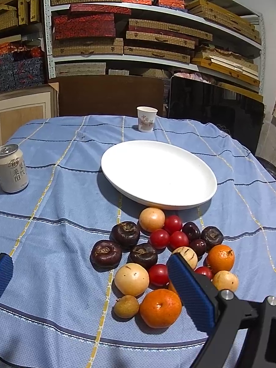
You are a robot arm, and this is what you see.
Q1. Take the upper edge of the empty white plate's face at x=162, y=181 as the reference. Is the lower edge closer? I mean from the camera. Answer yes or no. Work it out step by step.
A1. Normal (right, down, forward): (0.13, -0.79, -0.60)
Result: yes

